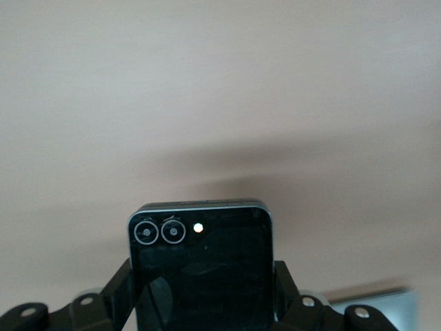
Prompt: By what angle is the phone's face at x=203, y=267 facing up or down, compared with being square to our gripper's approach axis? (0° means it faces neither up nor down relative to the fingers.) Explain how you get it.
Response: Normal (right, down, forward): [0.01, 0.10, -0.99]
Fingers: [0.01, -0.08, 1.00]
Result: Down by 1 degree

